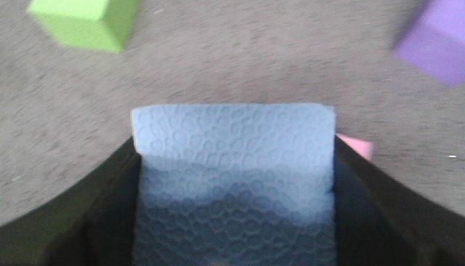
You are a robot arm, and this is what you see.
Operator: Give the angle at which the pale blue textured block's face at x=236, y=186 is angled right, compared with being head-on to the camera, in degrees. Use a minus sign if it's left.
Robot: -1
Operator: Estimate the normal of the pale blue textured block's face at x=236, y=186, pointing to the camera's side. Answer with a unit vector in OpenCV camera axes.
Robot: x=-0.03, y=-0.05, z=-1.00
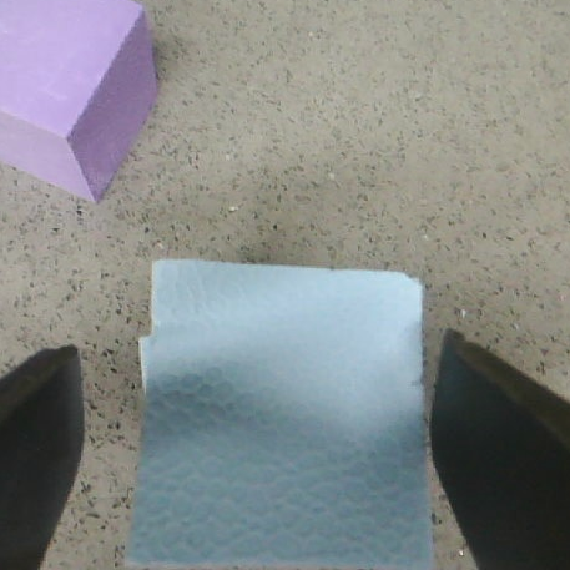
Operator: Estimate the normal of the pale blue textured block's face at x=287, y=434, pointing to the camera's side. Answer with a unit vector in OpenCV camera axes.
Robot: x=0.07, y=-0.32, z=-0.95
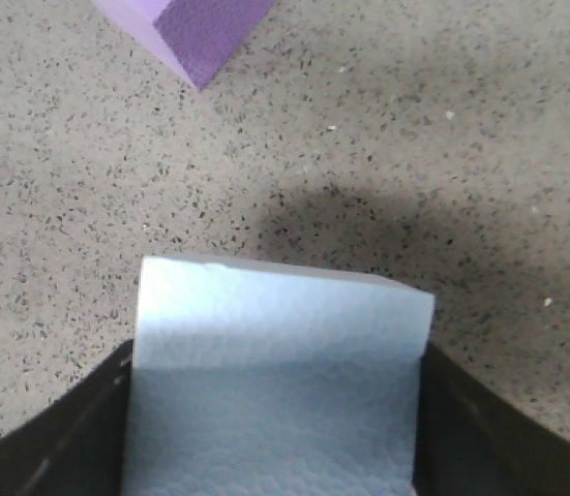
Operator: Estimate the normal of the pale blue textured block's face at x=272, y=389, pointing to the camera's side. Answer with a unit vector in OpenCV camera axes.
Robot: x=0.07, y=-0.02, z=-1.00
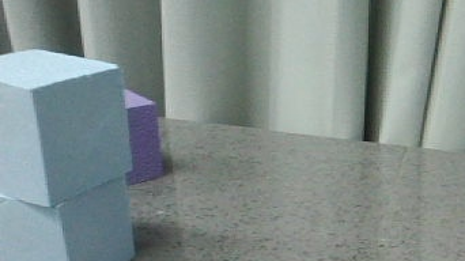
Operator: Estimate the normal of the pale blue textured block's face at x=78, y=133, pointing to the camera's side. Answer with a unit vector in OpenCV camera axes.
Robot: x=0.86, y=0.17, z=-0.49
